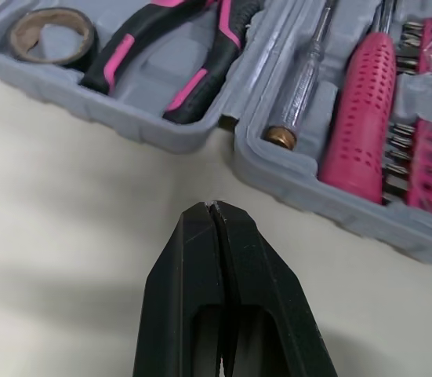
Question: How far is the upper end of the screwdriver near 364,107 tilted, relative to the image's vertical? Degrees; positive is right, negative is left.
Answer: 10

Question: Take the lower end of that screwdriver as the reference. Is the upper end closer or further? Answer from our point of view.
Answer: further

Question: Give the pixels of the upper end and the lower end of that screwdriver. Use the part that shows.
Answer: 383,0 and 348,198

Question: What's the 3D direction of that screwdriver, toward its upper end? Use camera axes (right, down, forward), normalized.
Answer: (0.34, -0.82, 0.46)

